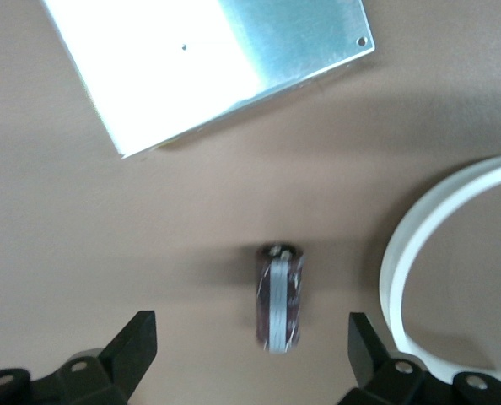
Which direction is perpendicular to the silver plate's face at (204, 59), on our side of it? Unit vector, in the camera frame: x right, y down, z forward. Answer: x=-0.11, y=0.28, z=-0.95
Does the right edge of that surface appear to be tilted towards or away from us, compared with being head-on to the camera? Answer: Towards us
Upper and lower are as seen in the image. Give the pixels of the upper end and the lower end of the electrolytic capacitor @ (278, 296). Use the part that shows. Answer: (280, 243) and (277, 353)
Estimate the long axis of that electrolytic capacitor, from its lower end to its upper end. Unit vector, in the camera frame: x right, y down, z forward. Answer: x=0.00, y=-0.97, z=-0.23
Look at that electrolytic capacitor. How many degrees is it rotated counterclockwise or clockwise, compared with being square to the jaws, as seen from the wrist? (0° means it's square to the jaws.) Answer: Clockwise by 2°
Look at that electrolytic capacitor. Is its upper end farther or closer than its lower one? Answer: Closer
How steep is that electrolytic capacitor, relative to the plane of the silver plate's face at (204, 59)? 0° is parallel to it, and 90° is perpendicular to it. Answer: 3°
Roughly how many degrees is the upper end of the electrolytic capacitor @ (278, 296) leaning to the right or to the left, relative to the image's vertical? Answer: To the right by 2°
